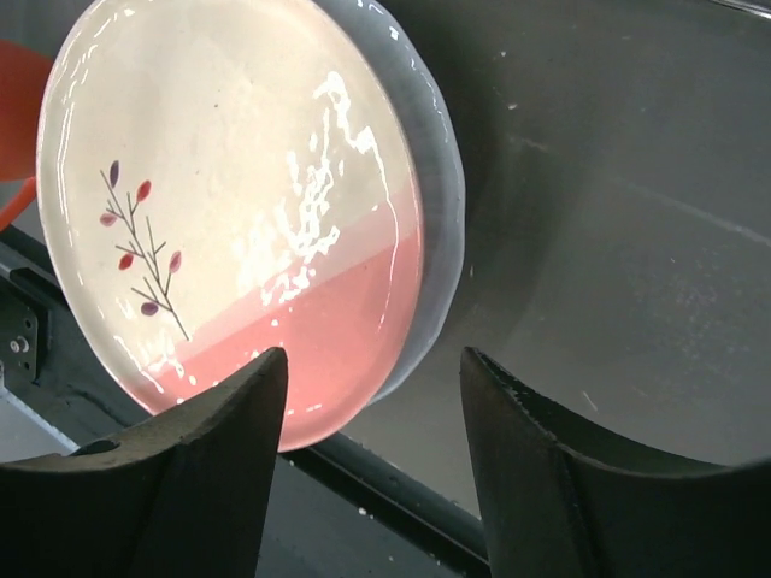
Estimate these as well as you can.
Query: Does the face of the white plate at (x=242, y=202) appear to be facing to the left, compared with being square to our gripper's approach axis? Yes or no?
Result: yes
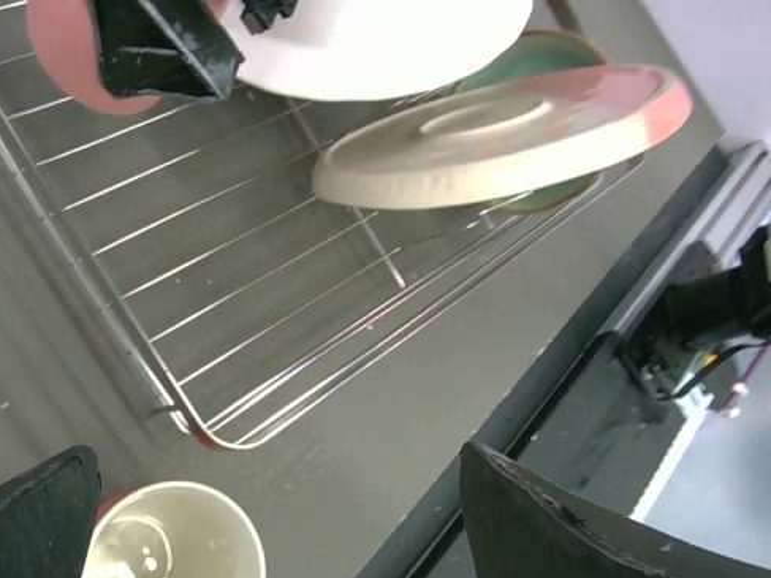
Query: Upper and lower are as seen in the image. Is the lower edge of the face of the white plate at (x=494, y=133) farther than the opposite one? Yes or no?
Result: no
